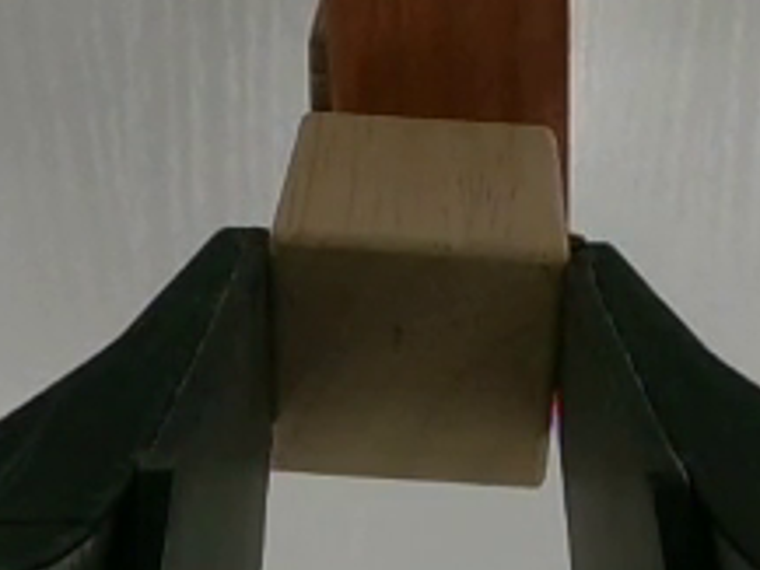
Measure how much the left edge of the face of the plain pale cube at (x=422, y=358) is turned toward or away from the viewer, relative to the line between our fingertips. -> Away from the viewer by 2°.
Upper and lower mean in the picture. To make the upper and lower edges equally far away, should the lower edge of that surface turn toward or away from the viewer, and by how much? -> Turn it toward the viewer by 36°.
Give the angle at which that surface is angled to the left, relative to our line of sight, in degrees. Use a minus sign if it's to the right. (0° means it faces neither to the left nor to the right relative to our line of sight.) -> 2
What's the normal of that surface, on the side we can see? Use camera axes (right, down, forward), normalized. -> [-0.06, 0.54, -0.84]
